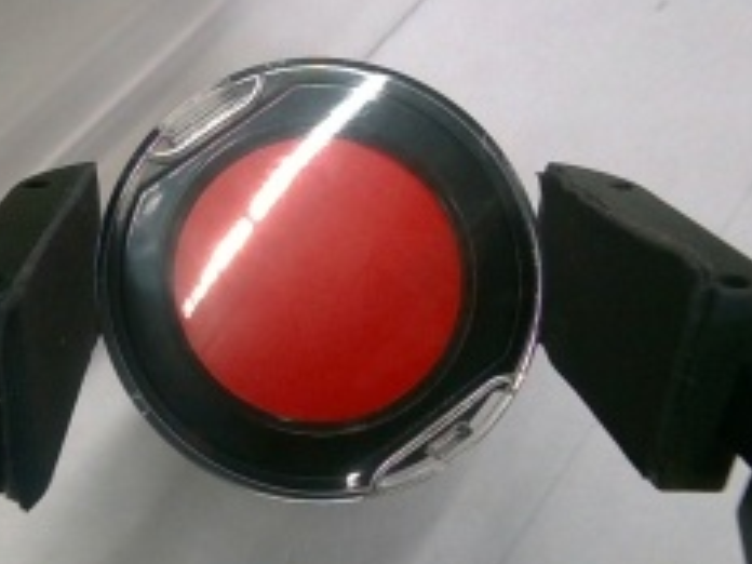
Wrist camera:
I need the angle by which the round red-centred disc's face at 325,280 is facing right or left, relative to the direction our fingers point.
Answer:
Right by 1°.
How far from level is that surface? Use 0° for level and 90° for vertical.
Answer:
8°.
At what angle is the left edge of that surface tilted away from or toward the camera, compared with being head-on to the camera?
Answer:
Toward by 5°.
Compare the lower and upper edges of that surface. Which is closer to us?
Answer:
Lower.
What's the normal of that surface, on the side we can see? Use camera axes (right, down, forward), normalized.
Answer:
[0.15, -0.17, -0.97]
